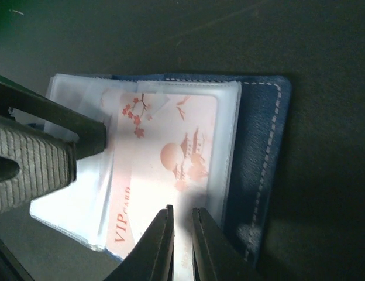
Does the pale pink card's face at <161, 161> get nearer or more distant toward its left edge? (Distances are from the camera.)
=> More distant.
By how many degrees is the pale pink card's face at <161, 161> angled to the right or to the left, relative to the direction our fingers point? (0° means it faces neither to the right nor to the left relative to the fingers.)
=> 33° left.
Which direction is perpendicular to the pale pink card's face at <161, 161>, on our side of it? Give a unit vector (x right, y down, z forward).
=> [-0.48, -0.08, -0.87]
